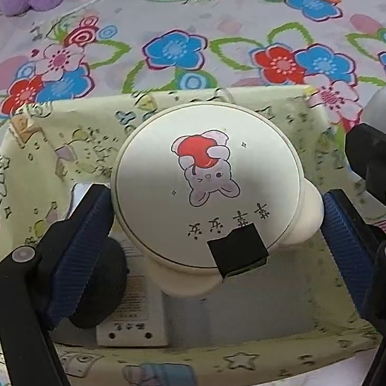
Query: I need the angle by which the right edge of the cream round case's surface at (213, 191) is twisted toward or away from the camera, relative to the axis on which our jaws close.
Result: Away from the camera by 1°
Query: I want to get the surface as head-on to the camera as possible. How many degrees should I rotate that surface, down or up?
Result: Turn it down by 24°
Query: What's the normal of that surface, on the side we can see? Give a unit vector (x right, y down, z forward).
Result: [-0.03, -0.40, -0.92]
